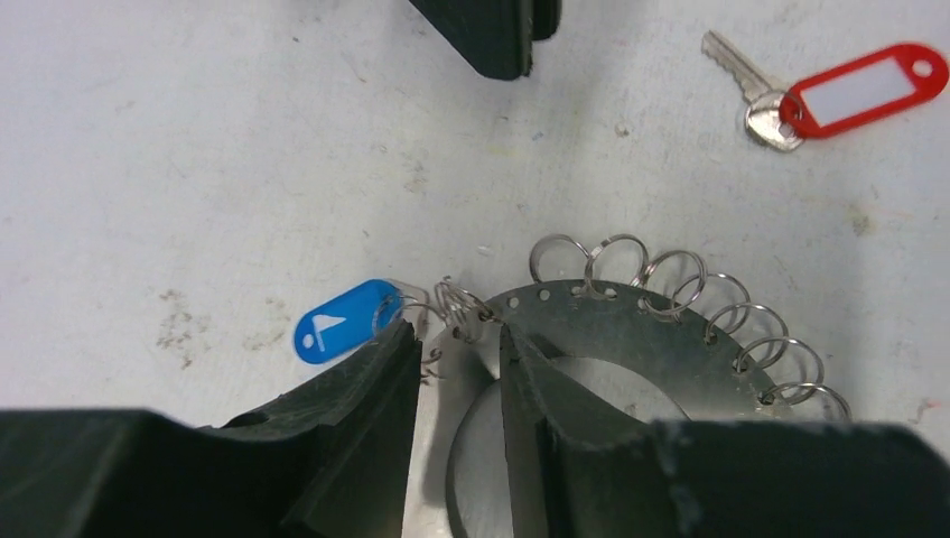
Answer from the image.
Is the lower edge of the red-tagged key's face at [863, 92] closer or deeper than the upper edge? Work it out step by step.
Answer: Normal (right, down, forward): [-0.24, -0.22, -0.95]
Result: closer
